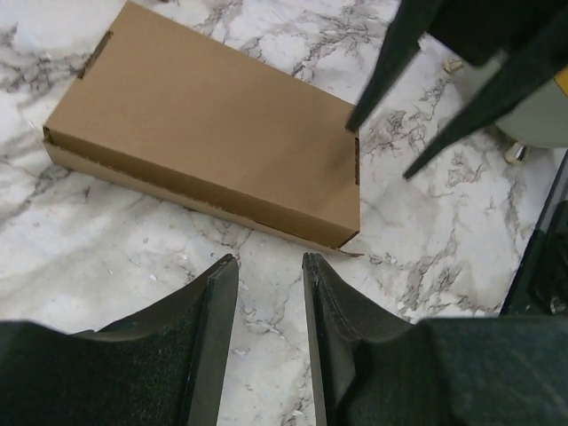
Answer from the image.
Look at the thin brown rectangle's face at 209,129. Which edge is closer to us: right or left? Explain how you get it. Normal (right, down, forward): x=0.39, y=-0.42, z=-0.81
Result: The left edge.
